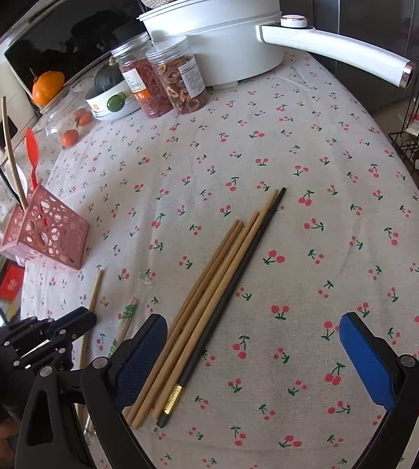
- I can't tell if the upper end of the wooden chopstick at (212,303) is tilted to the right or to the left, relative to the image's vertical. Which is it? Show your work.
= Ends: upper (275,190); lower (153,416)
Result: To the right.
